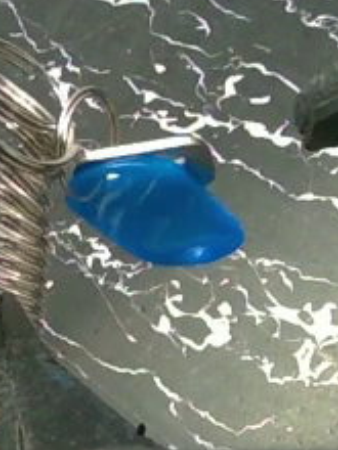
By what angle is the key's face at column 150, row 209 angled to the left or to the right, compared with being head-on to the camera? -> 1 degree to the left
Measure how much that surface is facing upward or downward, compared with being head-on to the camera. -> 45 degrees downward
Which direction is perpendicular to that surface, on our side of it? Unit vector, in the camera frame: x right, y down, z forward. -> [0.00, 0.73, -0.69]
